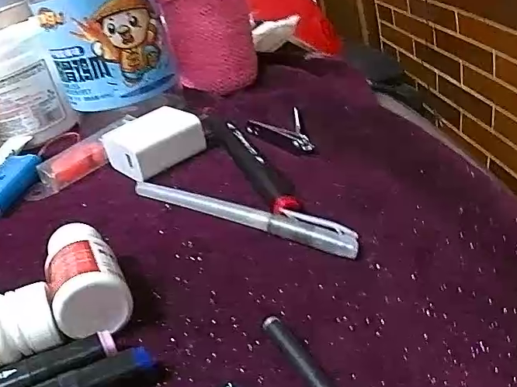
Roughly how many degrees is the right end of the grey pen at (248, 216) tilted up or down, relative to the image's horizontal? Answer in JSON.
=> {"direction": "down", "degrees": 15}
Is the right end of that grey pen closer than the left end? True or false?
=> True.
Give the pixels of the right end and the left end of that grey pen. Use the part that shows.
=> (359, 248) and (134, 189)
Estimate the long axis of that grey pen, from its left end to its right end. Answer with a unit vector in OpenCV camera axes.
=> x=0.86, y=0.18, z=-0.47
